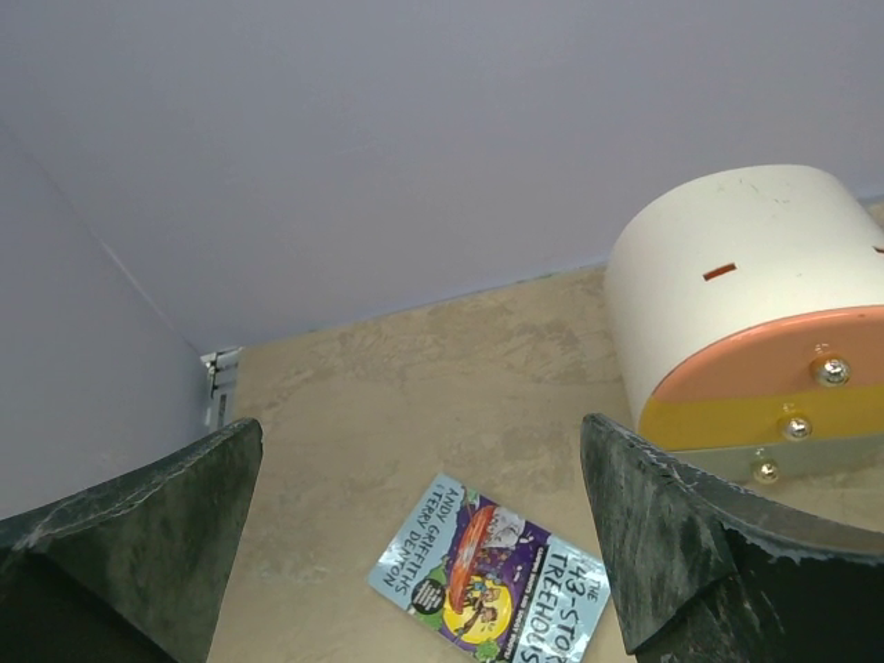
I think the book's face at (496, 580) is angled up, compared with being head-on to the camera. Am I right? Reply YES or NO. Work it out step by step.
Normal (right, down, forward): [-0.14, -0.66, -0.74]
Result: YES
